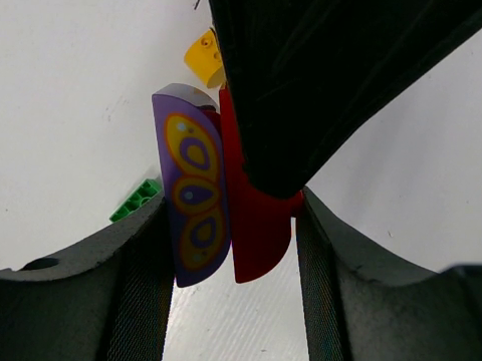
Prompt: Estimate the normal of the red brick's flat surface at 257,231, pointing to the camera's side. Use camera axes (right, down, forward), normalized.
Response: (0.13, 0.42, -0.90)

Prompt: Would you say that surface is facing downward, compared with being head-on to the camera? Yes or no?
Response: yes

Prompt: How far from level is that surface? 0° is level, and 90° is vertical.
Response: 28°

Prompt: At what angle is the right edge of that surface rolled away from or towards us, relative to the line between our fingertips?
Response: 10° away

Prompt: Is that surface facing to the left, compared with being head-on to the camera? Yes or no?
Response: no

